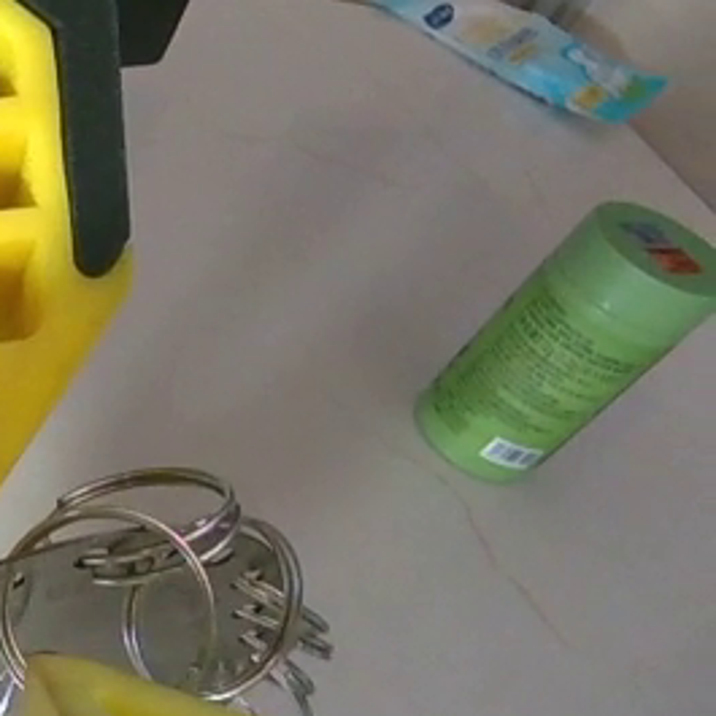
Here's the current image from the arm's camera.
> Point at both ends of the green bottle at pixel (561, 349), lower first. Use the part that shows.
(452, 462) and (681, 225)
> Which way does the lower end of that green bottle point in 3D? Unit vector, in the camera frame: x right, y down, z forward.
(-0.48, 0.68, 0.56)
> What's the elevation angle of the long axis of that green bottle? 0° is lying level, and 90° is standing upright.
89°
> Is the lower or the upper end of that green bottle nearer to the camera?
Upper
